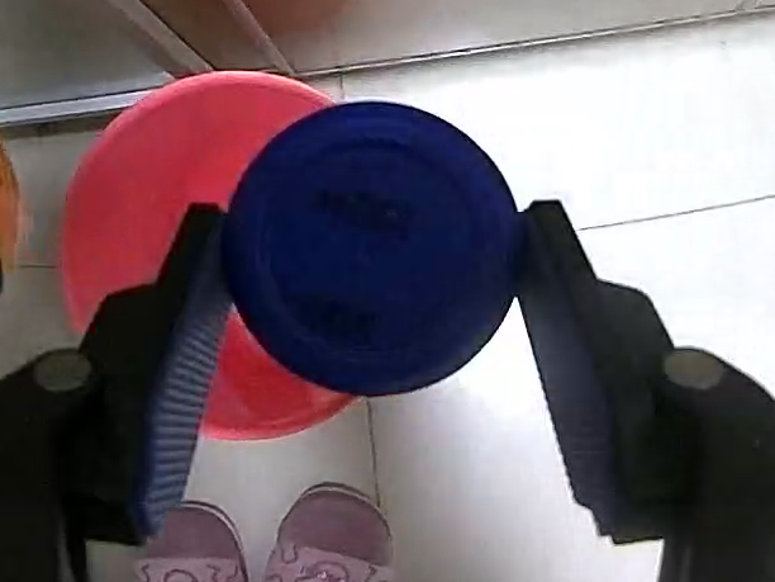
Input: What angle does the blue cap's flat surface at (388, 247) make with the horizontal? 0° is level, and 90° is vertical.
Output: 4°
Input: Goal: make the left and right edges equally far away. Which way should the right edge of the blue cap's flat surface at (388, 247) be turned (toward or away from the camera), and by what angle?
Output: turn it away from the camera by 6°
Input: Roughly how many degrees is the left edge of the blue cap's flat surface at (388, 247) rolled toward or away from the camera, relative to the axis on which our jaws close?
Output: away from the camera by 7°
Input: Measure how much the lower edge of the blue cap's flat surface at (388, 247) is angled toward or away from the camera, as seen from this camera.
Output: away from the camera by 2°
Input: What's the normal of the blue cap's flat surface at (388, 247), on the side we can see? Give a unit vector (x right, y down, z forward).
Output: (-0.10, 0.10, -0.99)
